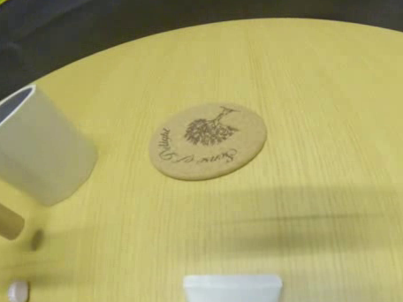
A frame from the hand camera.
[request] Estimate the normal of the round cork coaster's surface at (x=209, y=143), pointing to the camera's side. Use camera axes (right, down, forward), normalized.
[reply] [-0.25, -0.65, -0.72]
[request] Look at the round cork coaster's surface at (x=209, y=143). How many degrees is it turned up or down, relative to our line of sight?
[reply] 44° up
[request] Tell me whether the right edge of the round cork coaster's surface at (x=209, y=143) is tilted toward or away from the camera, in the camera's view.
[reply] toward
